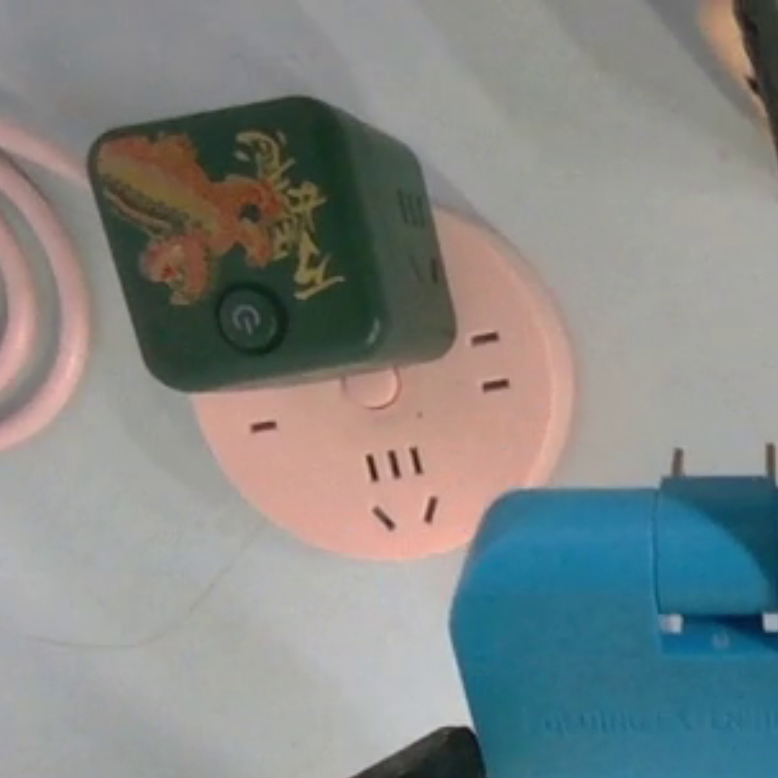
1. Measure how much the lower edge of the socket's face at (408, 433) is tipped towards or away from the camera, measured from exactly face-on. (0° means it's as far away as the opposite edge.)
away by 6 deg
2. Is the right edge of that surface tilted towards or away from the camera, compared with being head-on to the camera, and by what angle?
towards by 18 deg
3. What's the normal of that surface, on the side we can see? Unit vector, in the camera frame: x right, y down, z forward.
(-0.33, 0.07, -0.94)
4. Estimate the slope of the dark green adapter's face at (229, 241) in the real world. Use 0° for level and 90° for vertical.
2 deg
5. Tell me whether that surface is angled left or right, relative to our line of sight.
left
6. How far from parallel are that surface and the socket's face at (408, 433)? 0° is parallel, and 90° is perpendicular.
2 deg
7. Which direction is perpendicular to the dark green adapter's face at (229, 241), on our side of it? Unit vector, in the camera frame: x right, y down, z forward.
(-0.35, 0.03, -0.94)
